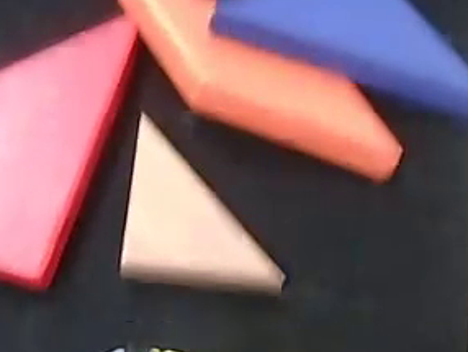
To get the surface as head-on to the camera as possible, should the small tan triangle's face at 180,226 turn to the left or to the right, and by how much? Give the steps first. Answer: Normal (right, down, forward): x=0.11, y=-0.42, z=-0.90
Result: turn it 2° to the left
